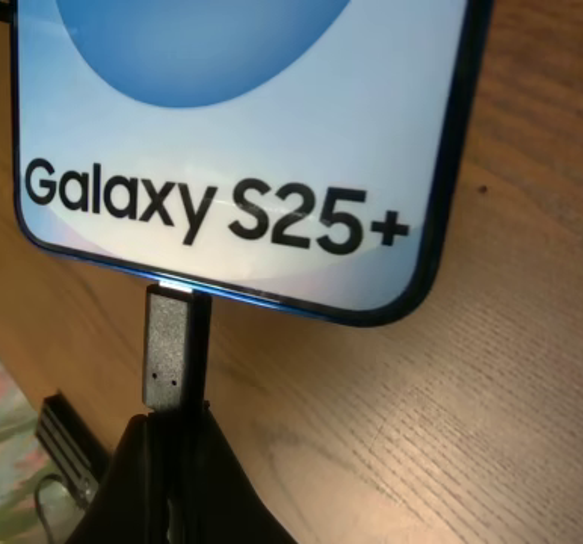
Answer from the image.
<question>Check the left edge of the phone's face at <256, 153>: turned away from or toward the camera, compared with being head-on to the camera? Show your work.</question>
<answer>Normal (right, down, forward): (-0.30, 0.20, -0.93)
Result: Away</answer>
